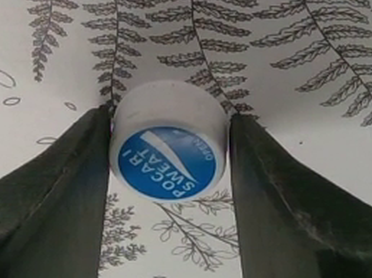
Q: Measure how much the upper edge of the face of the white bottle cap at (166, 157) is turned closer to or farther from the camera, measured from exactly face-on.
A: 40 degrees closer
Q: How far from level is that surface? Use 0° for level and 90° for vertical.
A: 4 degrees
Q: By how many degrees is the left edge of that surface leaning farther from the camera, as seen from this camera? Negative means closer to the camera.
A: 2
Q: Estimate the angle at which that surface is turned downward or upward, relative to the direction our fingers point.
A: 21 degrees up
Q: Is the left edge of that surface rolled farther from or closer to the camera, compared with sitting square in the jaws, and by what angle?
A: 0 degrees
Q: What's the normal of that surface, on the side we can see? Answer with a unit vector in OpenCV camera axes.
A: [0.00, 0.61, -0.79]
